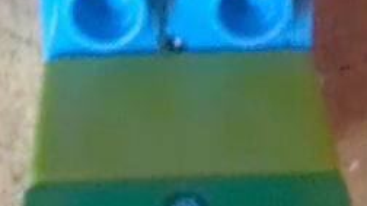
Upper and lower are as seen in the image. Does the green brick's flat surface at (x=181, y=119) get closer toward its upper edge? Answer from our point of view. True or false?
False.
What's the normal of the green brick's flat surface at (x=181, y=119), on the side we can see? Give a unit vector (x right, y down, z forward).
(-0.01, -0.76, -0.65)
